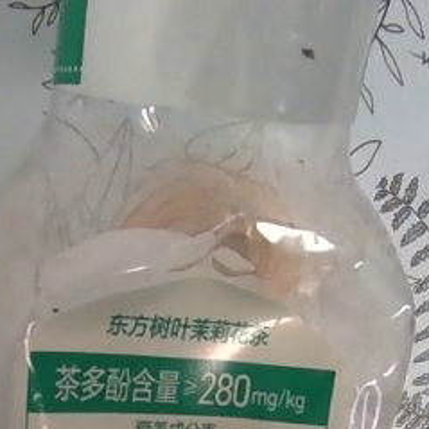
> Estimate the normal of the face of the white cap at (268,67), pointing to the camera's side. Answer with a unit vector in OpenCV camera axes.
(0.32, 0.11, -0.94)
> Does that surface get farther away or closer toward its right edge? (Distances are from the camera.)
farther away
